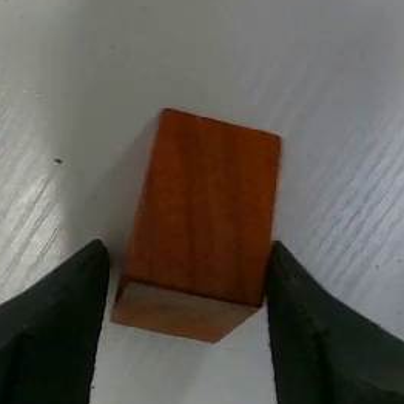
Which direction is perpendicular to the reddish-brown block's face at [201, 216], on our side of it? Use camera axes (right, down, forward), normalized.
[0.13, -0.33, -0.93]
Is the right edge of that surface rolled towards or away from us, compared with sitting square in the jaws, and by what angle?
Away by 8°
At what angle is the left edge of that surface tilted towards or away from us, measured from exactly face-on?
Towards by 8°
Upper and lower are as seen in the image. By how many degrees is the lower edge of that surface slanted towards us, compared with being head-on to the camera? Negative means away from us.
18
